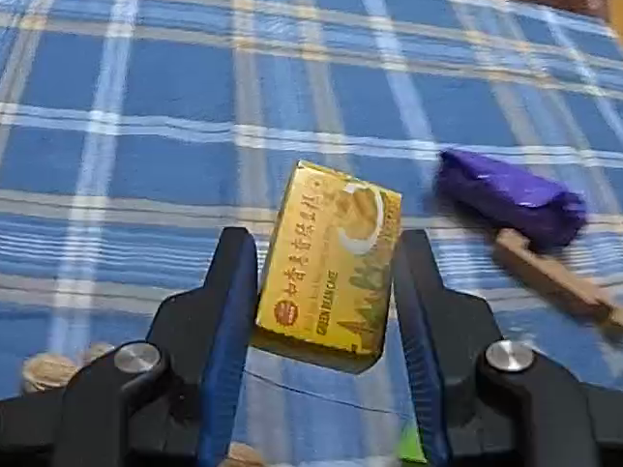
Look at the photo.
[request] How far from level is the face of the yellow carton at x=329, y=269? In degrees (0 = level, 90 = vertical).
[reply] 11 degrees
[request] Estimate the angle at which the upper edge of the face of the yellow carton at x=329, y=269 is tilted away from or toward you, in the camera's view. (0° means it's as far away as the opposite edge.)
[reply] 22 degrees away
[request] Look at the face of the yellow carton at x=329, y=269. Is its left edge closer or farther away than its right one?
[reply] closer
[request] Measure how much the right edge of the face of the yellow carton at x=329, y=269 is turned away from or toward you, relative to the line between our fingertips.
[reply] 14 degrees away
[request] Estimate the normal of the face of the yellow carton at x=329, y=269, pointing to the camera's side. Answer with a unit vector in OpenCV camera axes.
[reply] [0.23, -0.41, -0.88]
